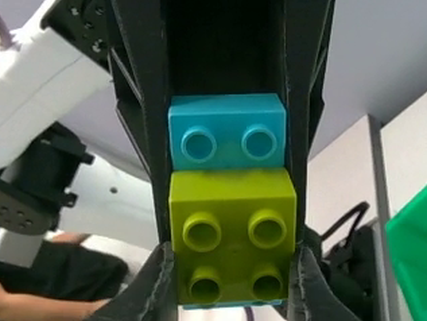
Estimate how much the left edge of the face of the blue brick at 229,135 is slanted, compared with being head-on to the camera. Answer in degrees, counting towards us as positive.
0

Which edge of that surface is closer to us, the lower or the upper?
Upper.

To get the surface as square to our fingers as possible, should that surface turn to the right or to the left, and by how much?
Turn it 4 degrees left.

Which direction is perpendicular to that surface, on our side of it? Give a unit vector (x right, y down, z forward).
x=-0.03, y=0.21, z=-0.98

